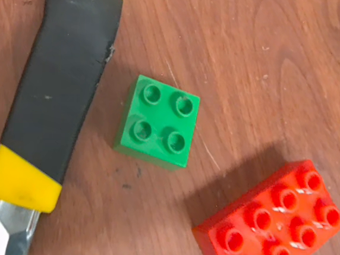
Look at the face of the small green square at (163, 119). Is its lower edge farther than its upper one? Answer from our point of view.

No.

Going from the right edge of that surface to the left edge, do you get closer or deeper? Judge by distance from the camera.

Closer.

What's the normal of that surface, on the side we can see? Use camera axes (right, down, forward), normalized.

x=0.27, y=-0.16, z=-0.95

